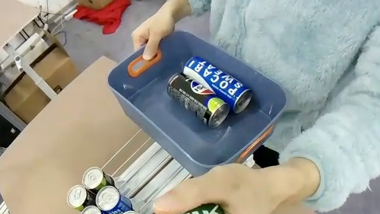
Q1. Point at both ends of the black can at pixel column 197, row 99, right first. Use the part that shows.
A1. column 225, row 119 and column 170, row 79

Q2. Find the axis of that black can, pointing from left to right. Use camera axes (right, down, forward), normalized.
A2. x=0.70, y=0.53, z=-0.47

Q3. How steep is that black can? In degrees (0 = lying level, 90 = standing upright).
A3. 3°

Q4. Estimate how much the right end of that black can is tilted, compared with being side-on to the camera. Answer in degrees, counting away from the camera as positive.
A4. -28

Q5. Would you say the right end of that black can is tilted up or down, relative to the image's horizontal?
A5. down

